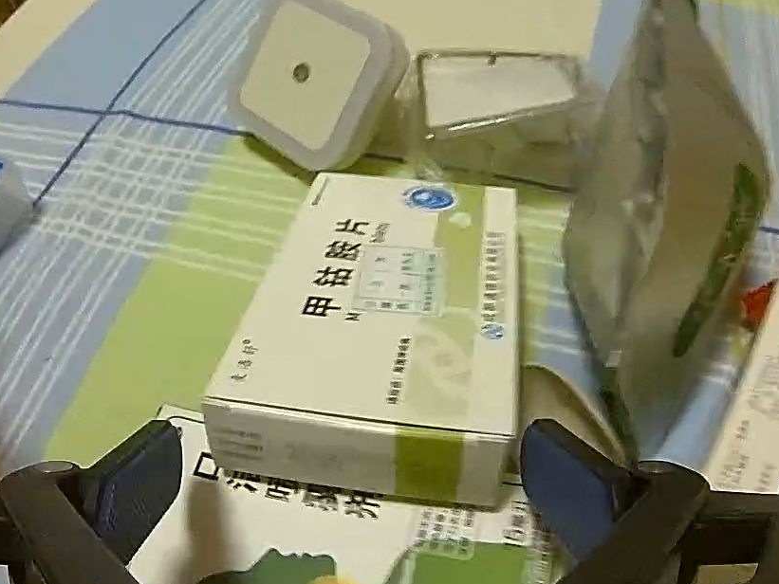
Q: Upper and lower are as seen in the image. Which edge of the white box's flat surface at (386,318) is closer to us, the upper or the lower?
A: lower
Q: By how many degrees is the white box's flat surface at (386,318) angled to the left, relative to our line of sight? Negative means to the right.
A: 2
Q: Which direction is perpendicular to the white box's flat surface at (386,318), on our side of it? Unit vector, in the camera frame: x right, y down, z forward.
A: (-0.02, -0.80, -0.60)
